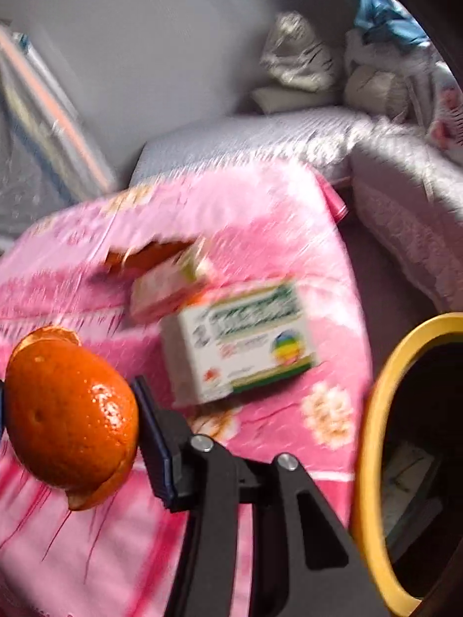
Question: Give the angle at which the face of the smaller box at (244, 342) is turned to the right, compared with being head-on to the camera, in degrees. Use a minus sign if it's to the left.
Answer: 10

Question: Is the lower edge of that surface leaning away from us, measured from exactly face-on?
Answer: no

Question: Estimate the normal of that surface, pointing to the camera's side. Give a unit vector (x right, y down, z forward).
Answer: x=0.12, y=-0.29, z=-0.95

